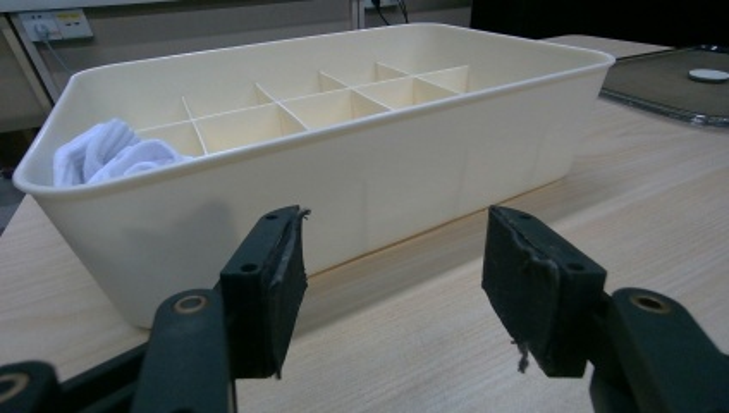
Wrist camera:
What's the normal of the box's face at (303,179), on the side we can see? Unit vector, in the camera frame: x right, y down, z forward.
x=0.46, y=0.55, z=-0.70
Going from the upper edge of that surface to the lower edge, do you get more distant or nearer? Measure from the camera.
more distant
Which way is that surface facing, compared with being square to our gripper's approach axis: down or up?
down
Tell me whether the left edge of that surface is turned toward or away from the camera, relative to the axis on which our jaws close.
toward the camera
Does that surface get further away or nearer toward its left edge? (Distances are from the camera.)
nearer
